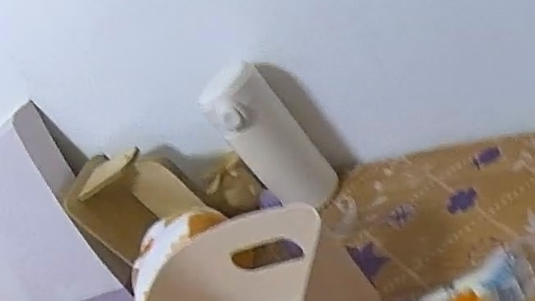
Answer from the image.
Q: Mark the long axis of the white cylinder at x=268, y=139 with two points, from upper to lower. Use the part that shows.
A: x=217, y=75 and x=321, y=204
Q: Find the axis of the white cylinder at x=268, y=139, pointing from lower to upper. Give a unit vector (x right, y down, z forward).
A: (-0.57, -0.66, -0.49)
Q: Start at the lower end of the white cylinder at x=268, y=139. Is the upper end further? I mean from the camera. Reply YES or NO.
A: NO
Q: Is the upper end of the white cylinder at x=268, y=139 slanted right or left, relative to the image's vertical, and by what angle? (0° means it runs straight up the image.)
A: 39 deg left
